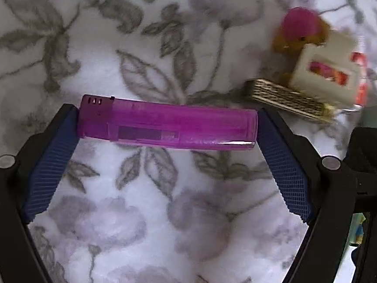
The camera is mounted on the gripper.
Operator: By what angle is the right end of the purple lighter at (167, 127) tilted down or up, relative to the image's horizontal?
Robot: 6 degrees down
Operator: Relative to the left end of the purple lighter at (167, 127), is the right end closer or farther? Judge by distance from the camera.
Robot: Farther
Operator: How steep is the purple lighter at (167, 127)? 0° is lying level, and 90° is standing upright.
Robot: 2 degrees
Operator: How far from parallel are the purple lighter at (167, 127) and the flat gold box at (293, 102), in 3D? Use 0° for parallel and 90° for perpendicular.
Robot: 14 degrees
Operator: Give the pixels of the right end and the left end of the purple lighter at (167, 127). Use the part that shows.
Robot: (258, 133) and (77, 114)
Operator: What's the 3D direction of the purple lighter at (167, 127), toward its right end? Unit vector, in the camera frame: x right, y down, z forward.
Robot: [0.97, 0.08, 0.21]
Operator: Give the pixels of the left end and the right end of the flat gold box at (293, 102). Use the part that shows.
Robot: (245, 84) and (341, 119)
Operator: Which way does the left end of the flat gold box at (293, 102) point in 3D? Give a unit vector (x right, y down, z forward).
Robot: [-0.92, -0.31, -0.25]
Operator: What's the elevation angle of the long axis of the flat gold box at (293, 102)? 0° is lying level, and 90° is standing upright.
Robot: 0 degrees
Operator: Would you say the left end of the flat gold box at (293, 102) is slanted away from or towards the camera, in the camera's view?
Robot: Towards the camera
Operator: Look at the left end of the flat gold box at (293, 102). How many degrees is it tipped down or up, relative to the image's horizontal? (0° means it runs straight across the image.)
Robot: 20 degrees up
